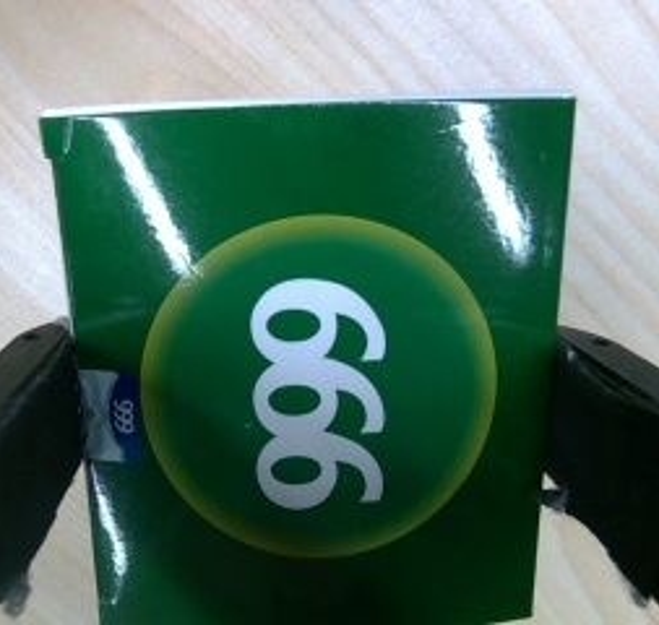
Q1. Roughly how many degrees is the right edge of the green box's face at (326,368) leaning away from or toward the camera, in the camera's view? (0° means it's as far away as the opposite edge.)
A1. 6 deg away

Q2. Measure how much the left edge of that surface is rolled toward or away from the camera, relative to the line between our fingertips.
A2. 2 deg away

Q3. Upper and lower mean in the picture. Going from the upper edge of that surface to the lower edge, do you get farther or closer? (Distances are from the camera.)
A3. farther

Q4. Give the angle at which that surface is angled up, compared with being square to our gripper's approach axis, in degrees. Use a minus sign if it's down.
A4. 6

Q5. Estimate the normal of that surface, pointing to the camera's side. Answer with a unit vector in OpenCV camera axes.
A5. (0.10, 0.20, -0.97)

